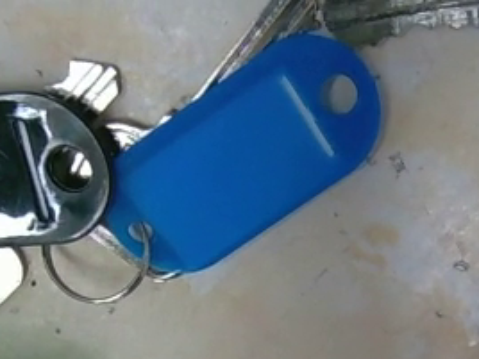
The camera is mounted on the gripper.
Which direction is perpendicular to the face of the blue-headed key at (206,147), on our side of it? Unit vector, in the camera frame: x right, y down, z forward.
[0.00, 0.24, -0.97]
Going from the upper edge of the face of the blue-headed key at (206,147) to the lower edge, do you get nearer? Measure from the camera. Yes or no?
no
